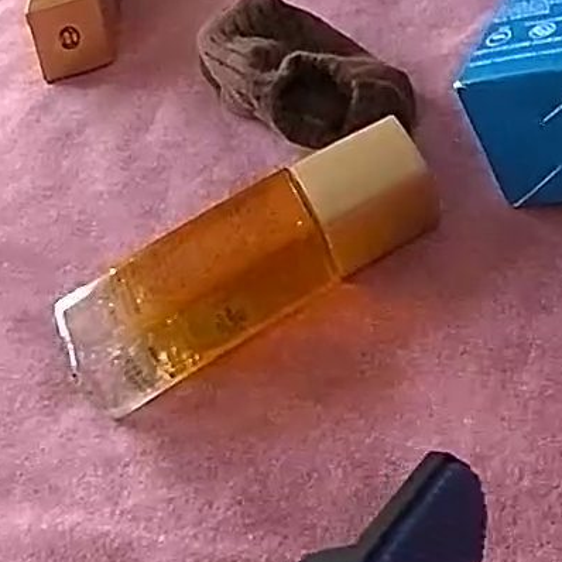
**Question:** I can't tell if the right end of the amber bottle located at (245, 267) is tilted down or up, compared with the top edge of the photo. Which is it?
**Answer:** Up.

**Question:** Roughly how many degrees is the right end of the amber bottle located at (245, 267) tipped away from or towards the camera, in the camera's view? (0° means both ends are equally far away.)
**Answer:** 3 deg towards the camera.

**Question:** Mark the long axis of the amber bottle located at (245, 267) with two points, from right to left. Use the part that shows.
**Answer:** (427, 162) and (74, 379)

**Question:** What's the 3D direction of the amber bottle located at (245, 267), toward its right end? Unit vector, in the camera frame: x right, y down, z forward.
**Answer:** (0.87, -0.49, -0.02)

